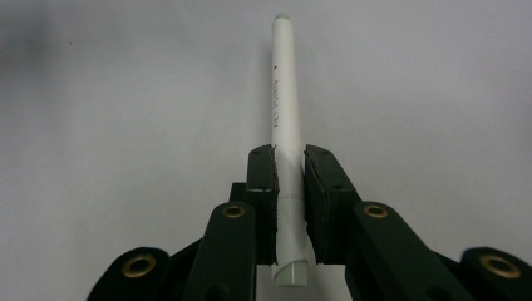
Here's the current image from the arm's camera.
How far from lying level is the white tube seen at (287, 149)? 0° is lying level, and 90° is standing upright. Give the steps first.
Ends: upper (283, 14); lower (292, 285)
Axis, lower to upper (right, down, forward): x=0.02, y=-0.83, z=0.56
Up: x=-0.02, y=-0.52, z=-0.85
Result: 2°
